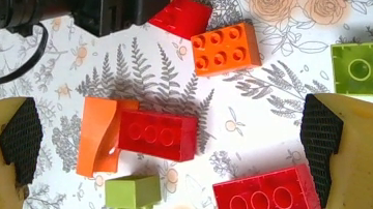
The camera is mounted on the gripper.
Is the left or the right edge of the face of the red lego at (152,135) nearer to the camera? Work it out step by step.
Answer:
Normal (right, down, forward): (-0.49, 0.05, -0.87)
Result: right
